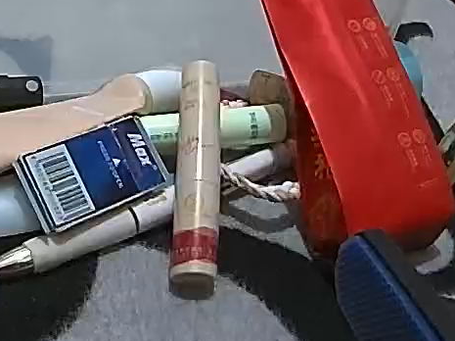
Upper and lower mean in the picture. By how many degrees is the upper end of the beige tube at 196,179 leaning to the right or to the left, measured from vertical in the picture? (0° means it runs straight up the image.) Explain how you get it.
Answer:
Ends: upper 200,61; lower 190,297
Result: 3° right
